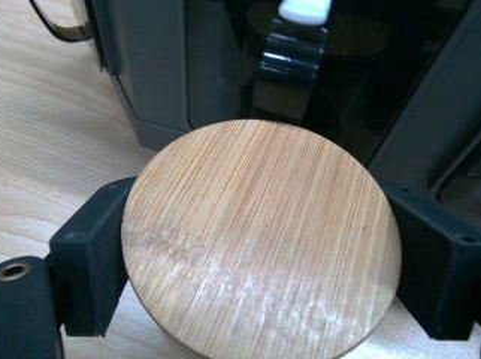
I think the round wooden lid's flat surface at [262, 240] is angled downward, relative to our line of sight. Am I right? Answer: Nope.
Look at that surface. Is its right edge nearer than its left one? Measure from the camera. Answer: Nope.
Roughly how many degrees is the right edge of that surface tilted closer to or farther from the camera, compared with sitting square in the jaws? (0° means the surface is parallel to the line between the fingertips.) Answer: Farther from the camera by 2 degrees.
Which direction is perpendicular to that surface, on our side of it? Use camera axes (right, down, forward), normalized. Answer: x=0.09, y=-0.59, z=-0.80
